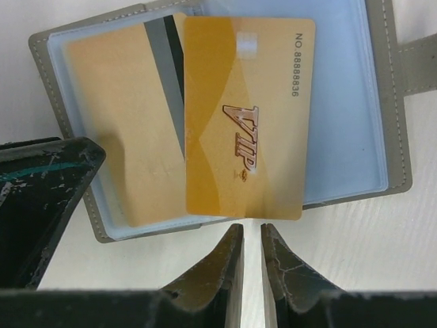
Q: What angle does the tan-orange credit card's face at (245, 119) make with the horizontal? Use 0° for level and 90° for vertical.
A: 5 degrees
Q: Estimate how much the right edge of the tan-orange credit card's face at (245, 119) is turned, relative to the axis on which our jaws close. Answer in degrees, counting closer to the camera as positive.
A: 2
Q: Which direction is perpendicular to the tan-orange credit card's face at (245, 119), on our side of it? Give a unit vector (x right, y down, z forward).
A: (-0.14, 0.14, -0.98)
